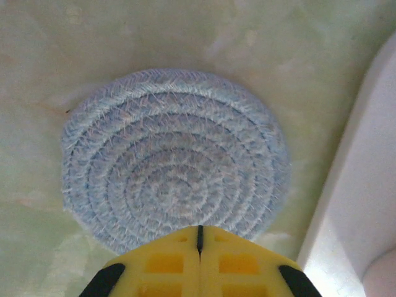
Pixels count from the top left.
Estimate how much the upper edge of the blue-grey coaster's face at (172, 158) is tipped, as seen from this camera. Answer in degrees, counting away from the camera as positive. -29
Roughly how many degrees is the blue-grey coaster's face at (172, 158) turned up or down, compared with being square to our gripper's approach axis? 2° up
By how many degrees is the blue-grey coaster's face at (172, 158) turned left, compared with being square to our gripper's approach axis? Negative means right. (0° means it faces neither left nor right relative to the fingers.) -7
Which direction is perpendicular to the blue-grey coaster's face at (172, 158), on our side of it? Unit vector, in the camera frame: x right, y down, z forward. (0.11, 0.45, -0.89)
